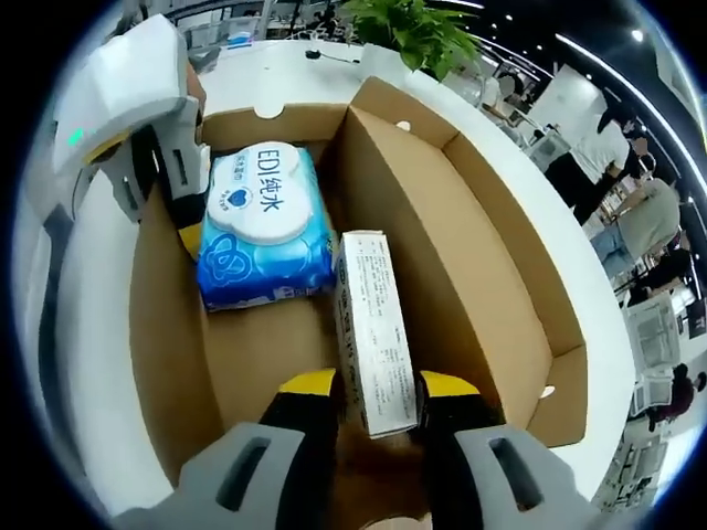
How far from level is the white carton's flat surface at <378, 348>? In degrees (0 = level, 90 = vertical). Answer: 4 deg.
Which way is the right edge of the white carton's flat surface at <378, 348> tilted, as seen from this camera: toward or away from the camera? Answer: Away from the camera.
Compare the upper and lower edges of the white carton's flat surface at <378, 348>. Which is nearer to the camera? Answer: The lower edge.
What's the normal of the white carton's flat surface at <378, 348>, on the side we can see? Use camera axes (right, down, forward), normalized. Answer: [0.17, -0.50, -0.85]
